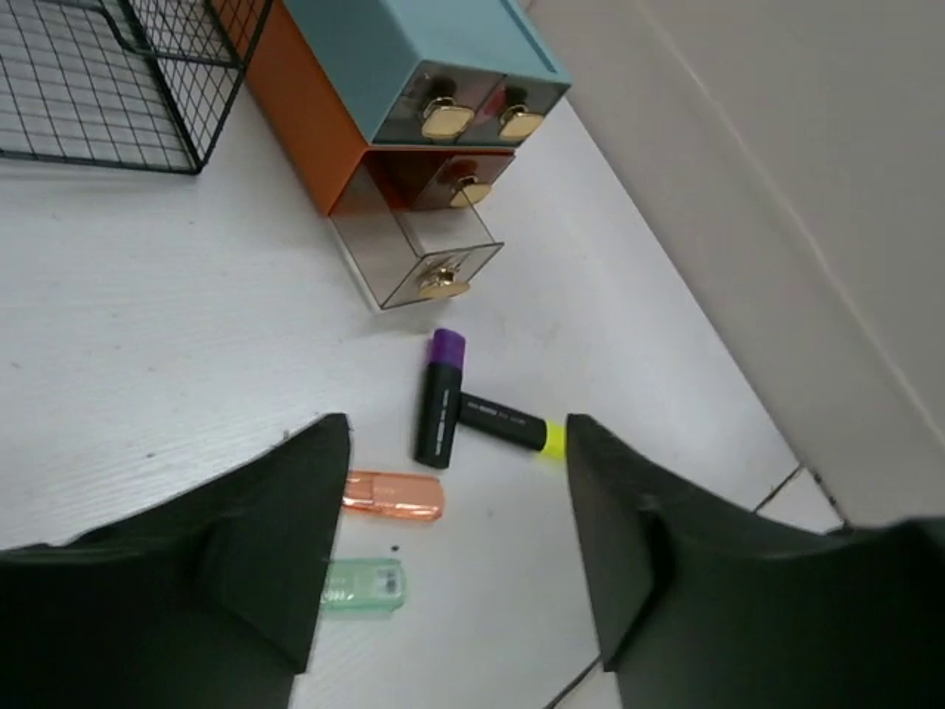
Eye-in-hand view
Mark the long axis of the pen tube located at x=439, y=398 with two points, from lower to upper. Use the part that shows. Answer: x=429, y=467 and x=450, y=329
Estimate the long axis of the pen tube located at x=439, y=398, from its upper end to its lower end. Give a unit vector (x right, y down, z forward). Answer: [-0.11, 0.82, -0.57]
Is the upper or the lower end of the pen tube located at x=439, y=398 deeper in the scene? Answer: Upper.
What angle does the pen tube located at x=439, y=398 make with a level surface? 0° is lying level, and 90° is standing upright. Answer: 4 deg.
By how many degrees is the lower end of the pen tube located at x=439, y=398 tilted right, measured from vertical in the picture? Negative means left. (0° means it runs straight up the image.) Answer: -9
